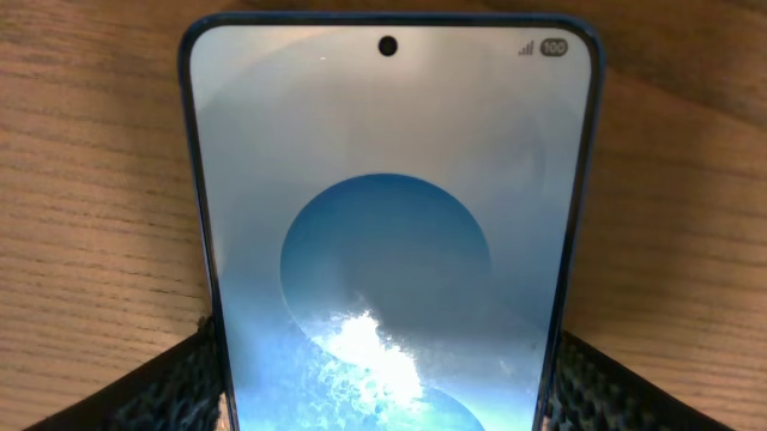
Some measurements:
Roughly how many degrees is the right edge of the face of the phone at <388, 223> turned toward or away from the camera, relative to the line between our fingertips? Toward by 1°.
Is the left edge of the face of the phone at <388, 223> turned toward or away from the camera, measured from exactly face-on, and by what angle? Away by 1°.
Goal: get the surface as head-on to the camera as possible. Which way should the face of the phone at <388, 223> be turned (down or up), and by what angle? Turn it up by 19°.
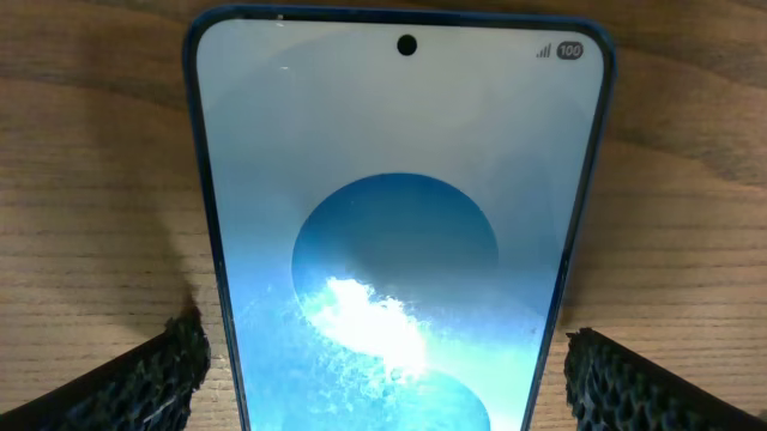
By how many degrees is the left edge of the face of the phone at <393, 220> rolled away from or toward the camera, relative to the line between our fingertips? Toward by 4°.
